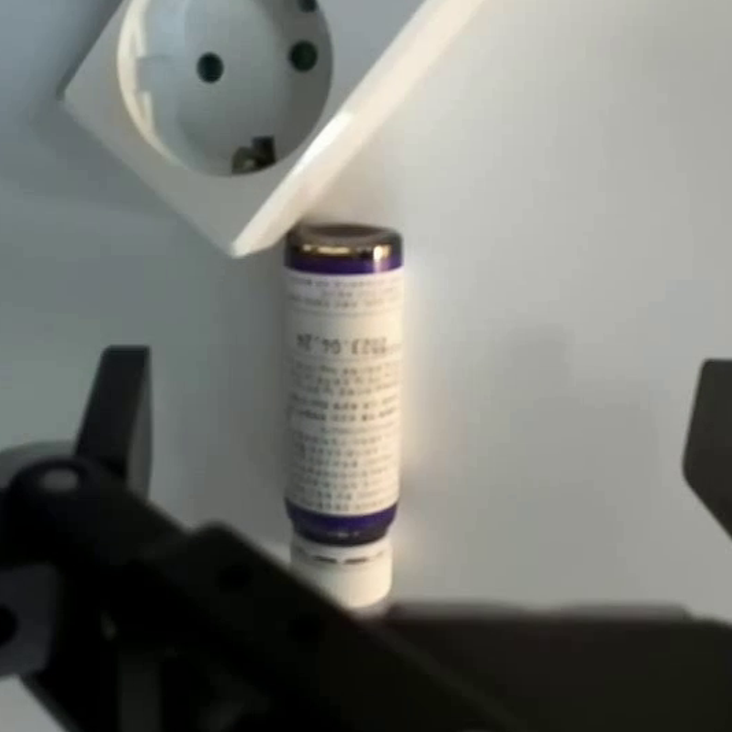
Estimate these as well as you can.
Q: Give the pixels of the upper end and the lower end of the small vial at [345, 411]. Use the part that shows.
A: [347, 225] and [344, 607]
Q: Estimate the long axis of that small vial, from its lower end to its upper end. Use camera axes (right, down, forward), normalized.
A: [0.02, -0.95, -0.32]
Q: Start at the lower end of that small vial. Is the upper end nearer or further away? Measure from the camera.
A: nearer
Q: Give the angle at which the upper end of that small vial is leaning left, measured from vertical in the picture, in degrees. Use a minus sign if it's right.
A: 0
